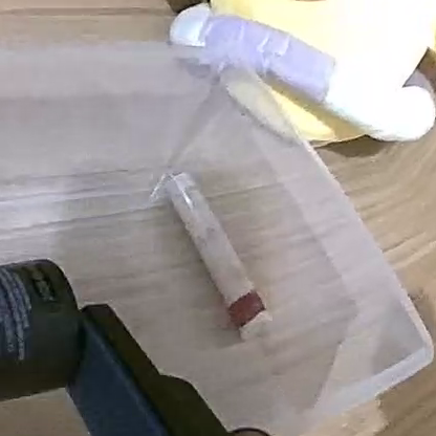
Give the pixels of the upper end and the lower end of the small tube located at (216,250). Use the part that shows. (170,171) and (258,330)
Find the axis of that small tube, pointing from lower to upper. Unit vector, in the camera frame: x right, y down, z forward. x=-0.50, y=-0.77, z=0.40
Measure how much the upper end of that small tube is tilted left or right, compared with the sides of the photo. 29° left.
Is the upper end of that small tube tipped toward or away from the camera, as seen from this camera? Away from the camera.
